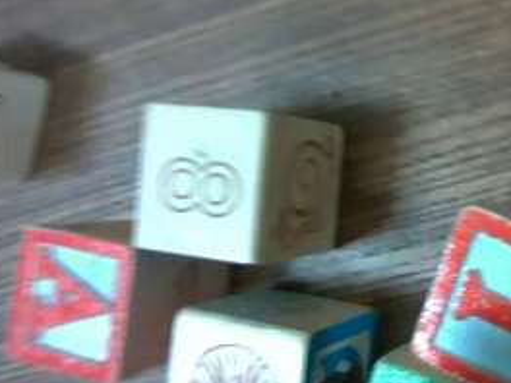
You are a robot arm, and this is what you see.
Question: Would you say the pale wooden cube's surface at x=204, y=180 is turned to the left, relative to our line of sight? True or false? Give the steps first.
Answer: Normal (right, down, forward): (-0.60, -0.01, -0.80)
Result: True

